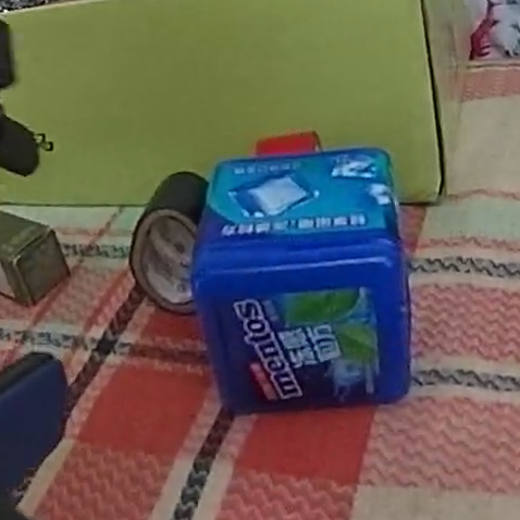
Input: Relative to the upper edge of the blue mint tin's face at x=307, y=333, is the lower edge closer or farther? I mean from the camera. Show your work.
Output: Normal (right, down, forward): x=-0.07, y=0.59, z=-0.80
Result: farther
